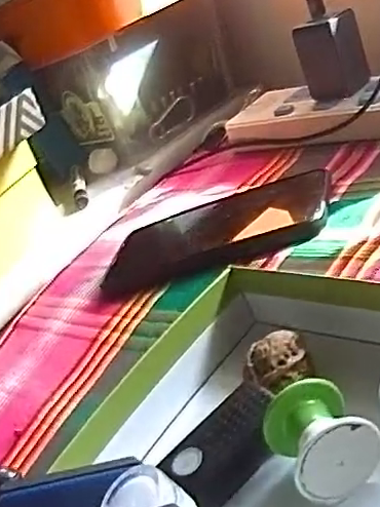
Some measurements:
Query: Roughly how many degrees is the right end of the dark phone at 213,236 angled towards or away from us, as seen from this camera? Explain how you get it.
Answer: Ends: right 335,196; left 94,280
Axis, left to right (right, down, forward): [0.88, -0.28, -0.38]
Result: towards by 21°
